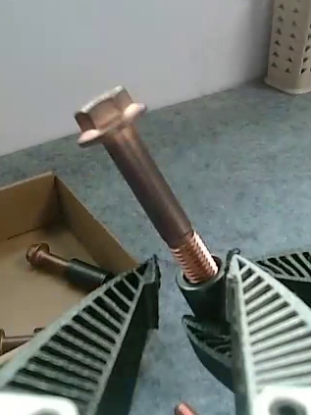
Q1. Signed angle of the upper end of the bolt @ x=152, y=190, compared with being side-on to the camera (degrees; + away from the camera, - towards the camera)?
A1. -40

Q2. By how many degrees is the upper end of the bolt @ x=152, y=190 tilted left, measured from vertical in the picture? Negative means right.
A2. 31

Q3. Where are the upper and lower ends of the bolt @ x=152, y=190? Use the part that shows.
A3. x=96, y=97 and x=207, y=281

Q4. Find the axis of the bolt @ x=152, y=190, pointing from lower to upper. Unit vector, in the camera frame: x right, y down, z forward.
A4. x=-0.41, y=-0.66, z=-0.63

